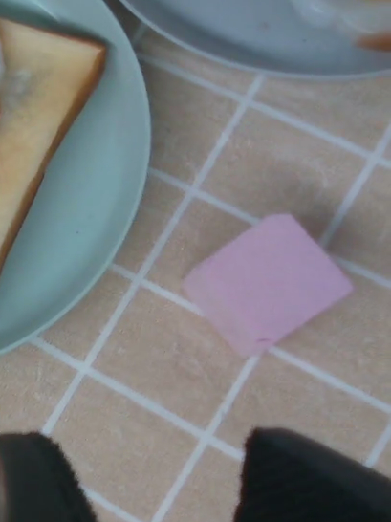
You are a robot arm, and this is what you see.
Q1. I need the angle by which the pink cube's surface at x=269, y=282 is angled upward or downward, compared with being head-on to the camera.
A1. 11 deg up

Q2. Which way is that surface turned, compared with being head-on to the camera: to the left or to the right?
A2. right

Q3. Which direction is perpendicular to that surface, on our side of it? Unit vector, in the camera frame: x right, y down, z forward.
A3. (0.13, -0.20, -0.97)

